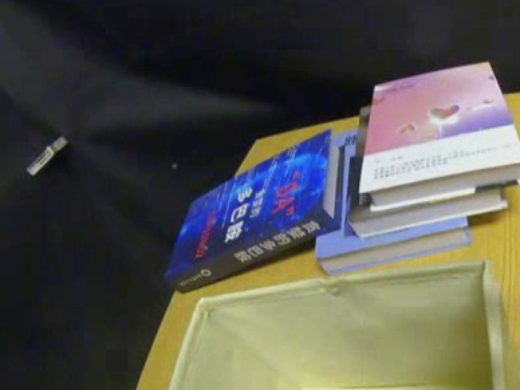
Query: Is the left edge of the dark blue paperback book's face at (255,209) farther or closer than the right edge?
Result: Farther.
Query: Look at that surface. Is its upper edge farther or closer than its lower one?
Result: Farther.
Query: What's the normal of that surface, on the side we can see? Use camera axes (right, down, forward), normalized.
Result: [-0.65, -0.59, -0.48]
